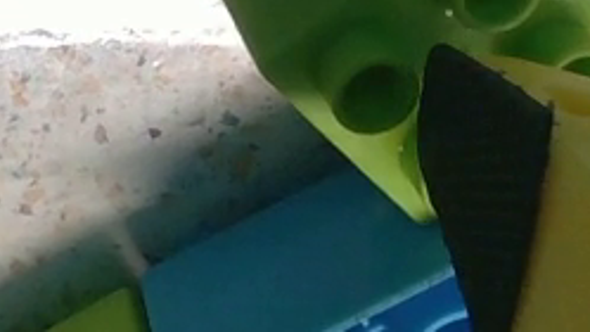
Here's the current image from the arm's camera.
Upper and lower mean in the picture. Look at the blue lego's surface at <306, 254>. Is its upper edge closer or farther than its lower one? farther
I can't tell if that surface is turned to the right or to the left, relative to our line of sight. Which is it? left
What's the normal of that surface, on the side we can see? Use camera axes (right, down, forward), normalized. (-0.32, -0.62, -0.71)
